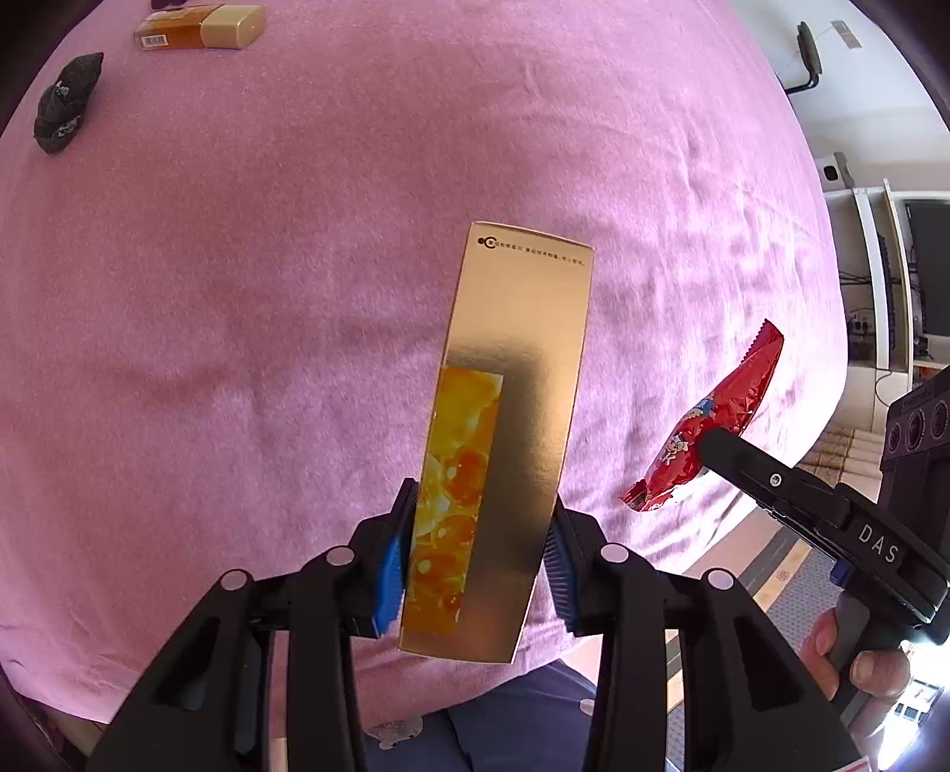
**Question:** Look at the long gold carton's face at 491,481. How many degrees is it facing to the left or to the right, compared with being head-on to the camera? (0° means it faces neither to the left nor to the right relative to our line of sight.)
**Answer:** to the right by 6 degrees

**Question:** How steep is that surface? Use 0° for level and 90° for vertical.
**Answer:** 18 degrees

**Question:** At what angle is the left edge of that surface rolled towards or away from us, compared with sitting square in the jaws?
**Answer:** towards us by 3 degrees

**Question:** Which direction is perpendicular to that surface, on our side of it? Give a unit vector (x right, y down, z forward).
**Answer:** x=0.06, y=-0.09, z=-0.99

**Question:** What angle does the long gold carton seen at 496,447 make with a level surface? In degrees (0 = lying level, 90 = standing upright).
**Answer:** 6 degrees

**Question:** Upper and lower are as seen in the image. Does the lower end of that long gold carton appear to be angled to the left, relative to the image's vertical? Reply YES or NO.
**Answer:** YES

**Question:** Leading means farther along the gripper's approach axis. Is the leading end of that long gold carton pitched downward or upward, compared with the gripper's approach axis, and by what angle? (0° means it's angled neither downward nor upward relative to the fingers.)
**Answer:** upward by 71 degrees

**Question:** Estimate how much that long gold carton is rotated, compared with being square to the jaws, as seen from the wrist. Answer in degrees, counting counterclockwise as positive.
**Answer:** -11

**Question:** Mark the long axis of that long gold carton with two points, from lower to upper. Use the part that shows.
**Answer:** 449,662 and 535,229

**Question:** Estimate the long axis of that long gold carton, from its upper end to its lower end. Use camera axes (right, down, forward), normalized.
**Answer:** x=-0.19, y=0.98, z=-0.10

